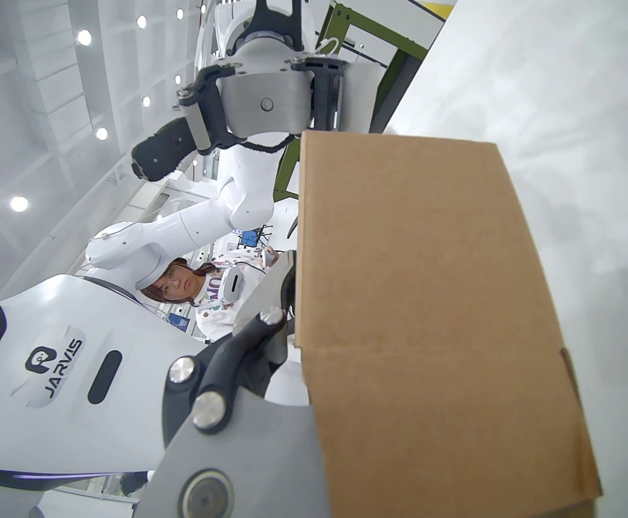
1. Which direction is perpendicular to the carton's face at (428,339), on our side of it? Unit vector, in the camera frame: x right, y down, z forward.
(0.07, -0.40, -0.91)
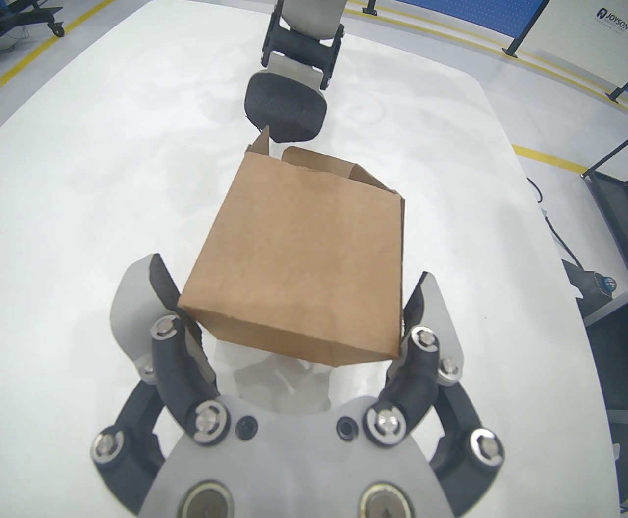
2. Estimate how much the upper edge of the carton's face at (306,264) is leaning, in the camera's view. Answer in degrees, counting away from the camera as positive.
26
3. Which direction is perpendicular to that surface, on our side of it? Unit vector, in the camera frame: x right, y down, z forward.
(0.20, -0.45, -0.87)
